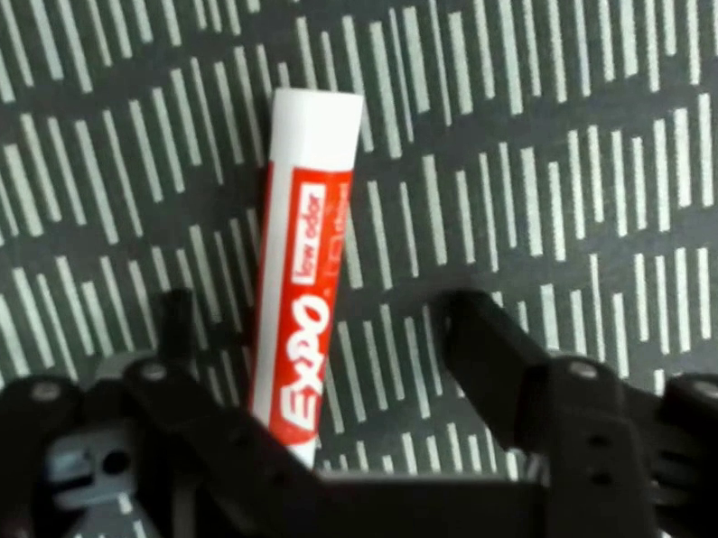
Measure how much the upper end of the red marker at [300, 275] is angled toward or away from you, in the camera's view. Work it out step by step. Ends: upper [322, 90]; lower [278, 461]
Axis, lower to upper (right, down, forward): [0.13, -0.96, -0.25]
Result: 17 degrees toward me
